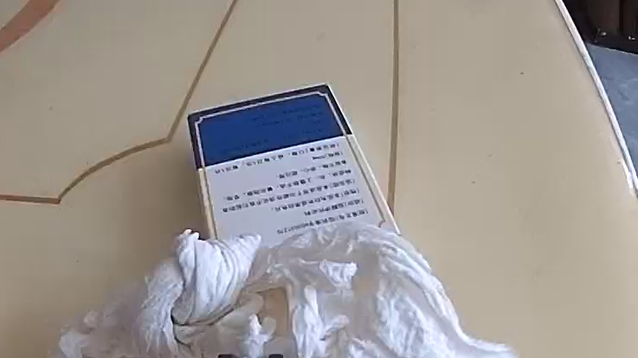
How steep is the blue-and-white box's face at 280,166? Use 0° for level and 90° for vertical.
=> 0°
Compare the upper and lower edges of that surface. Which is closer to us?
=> the lower edge
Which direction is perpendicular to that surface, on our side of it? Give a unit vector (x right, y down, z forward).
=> [-0.04, -0.68, -0.73]
